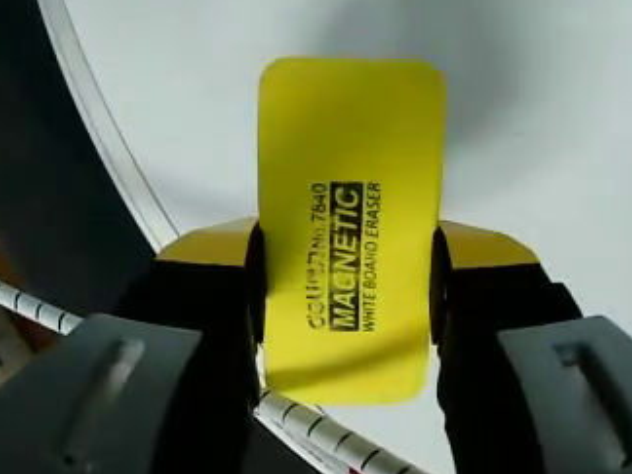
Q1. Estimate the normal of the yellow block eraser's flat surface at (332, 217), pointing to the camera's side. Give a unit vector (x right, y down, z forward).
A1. [-0.07, 0.31, -0.95]

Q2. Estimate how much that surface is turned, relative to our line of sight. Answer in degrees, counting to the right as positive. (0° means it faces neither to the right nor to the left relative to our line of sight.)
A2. -2

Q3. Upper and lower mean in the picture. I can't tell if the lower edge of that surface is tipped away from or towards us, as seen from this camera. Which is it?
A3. away from us

